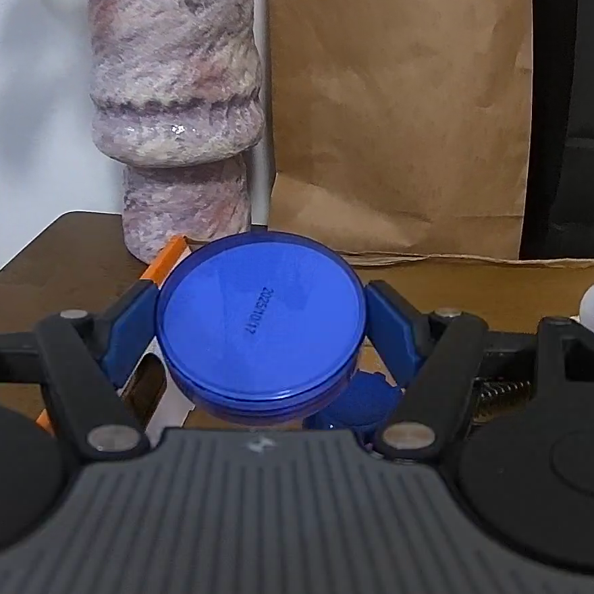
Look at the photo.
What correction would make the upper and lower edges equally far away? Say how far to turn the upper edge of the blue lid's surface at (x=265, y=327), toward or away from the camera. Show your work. Normal (right, down, forward): x=-0.02, y=-0.61, z=-0.79
Result: turn it toward the camera by 34 degrees
